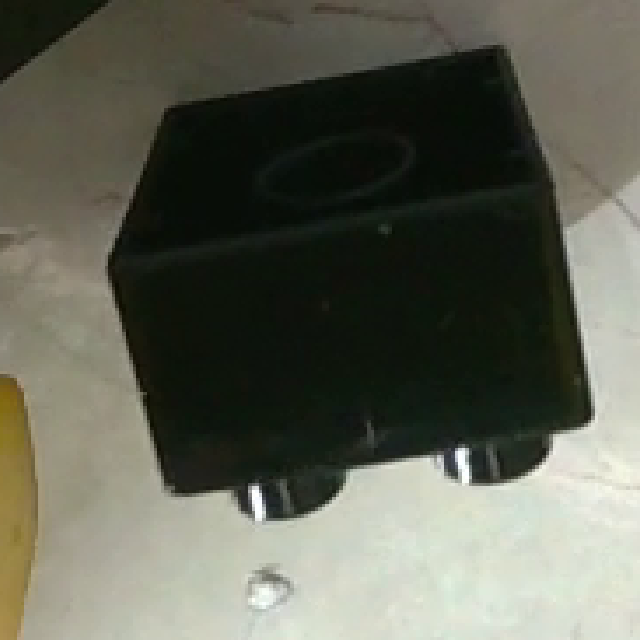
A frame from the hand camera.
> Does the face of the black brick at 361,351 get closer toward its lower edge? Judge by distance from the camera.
No
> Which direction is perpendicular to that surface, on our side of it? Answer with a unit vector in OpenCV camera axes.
x=0.00, y=0.44, z=-0.90
